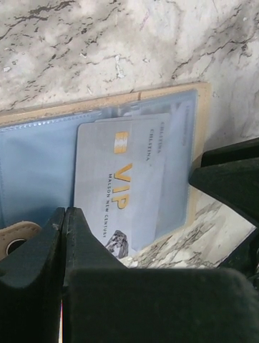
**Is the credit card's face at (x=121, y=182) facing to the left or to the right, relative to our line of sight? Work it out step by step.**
Normal (right, down, forward): (0.68, 0.27, -0.68)
Result: To the right

